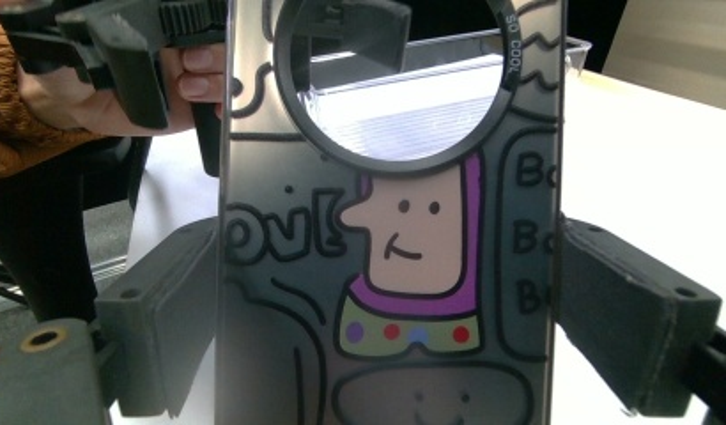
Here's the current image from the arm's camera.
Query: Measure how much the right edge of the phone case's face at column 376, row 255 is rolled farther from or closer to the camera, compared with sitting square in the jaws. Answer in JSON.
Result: {"direction": "closer", "degrees": 3}
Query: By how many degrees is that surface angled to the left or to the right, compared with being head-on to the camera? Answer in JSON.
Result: {"direction": "right", "degrees": 1}
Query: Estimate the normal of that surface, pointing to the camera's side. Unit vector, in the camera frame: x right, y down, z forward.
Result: [-0.01, 0.03, -1.00]
